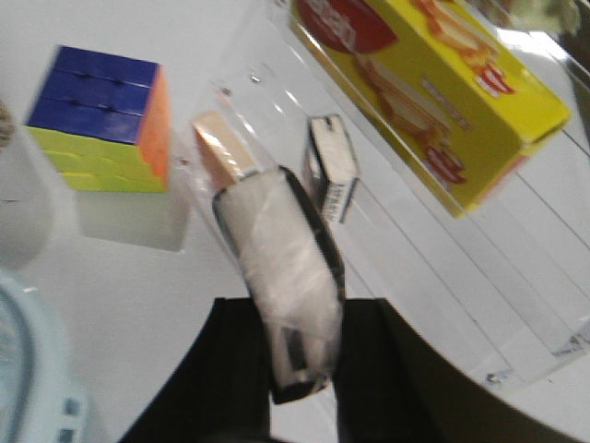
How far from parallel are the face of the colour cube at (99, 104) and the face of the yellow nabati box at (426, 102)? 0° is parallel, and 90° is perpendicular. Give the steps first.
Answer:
Normal (right, down, forward): [0.11, -0.41, -0.91]
Other normal: [-0.80, 0.50, -0.33]
Result: 90°
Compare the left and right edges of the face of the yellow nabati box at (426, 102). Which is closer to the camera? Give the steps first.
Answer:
Normal (right, down, forward): [-0.80, 0.50, -0.33]
Result: right
